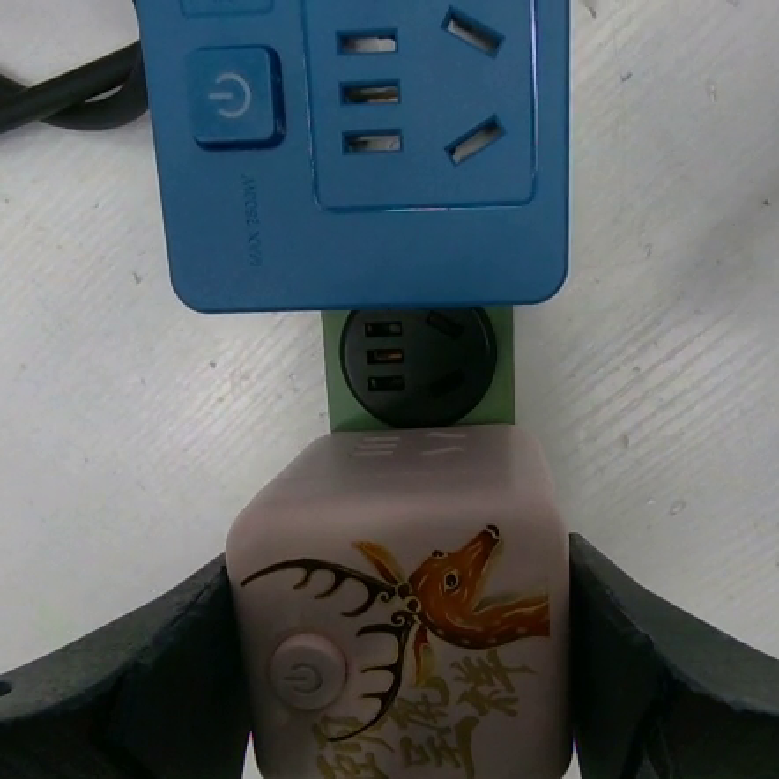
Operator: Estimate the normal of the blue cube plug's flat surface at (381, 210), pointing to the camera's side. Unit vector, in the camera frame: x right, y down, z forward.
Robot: (-0.13, 0.18, -0.97)
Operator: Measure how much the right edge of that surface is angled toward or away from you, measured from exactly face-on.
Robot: 8° toward me.
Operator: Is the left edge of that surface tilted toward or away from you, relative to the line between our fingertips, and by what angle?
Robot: 3° away from me.
